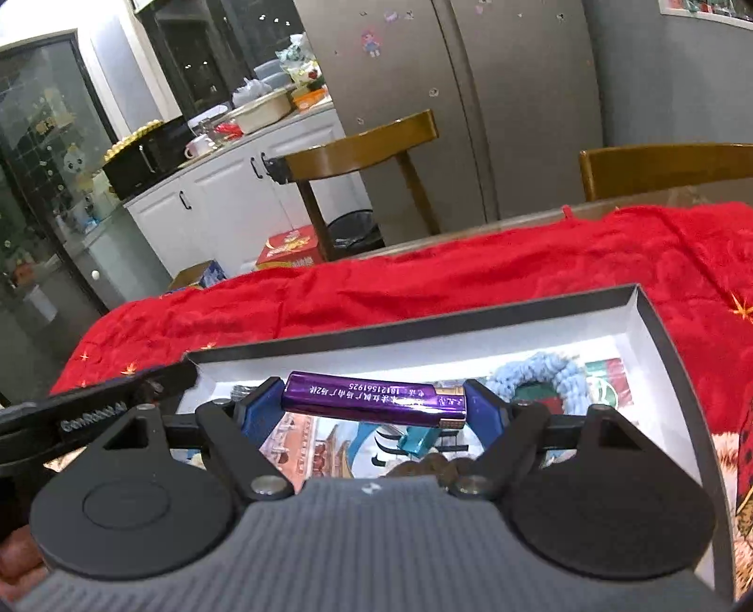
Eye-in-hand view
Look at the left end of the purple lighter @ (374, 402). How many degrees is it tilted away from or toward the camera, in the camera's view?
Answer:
1 degree away from the camera.
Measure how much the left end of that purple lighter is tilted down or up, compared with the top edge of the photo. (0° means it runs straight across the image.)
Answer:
7 degrees up.
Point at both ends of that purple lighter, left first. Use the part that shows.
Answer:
(283, 389) and (466, 411)
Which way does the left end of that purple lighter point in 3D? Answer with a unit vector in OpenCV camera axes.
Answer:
(-0.99, -0.11, 0.04)
